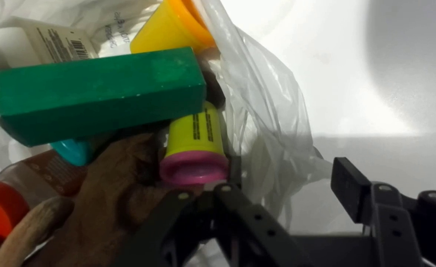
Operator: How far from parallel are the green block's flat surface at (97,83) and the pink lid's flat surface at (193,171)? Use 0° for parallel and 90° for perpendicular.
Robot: 75 degrees
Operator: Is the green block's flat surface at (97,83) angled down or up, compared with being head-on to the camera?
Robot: up
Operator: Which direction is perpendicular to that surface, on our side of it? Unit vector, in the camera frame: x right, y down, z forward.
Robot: x=0.16, y=-0.44, z=-0.89
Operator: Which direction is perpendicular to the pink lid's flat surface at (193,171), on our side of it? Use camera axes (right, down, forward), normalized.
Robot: x=0.07, y=0.75, z=-0.66
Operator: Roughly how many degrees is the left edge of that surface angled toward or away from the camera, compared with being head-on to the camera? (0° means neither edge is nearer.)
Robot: 2 degrees toward the camera
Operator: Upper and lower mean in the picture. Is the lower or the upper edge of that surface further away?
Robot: the lower edge
